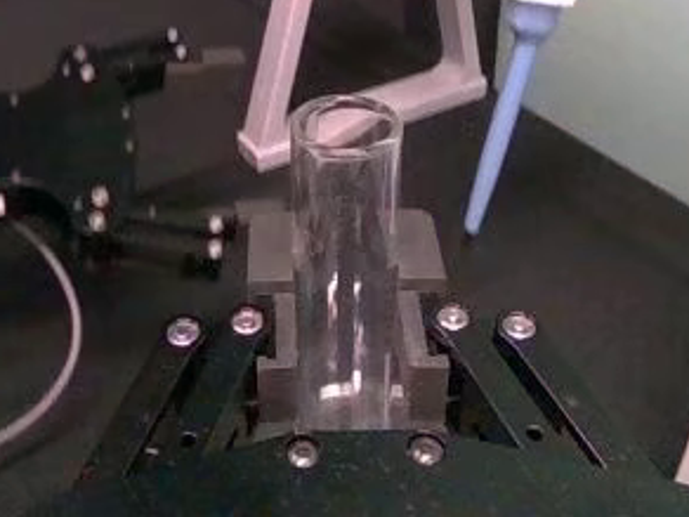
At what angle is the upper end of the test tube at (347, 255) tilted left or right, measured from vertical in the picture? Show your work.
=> Ends: upper (350, 95); lower (344, 431)
Result: 1 degree right.
